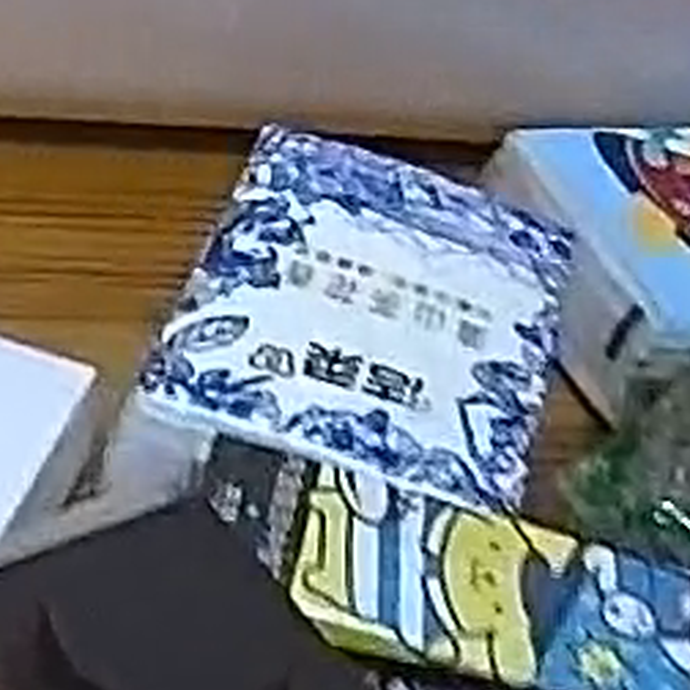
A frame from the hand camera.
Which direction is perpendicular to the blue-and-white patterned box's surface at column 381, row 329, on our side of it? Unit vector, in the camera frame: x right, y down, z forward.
[0.24, -0.75, -0.62]
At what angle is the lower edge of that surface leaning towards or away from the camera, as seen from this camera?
Towards by 51 degrees
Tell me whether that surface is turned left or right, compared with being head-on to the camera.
Right
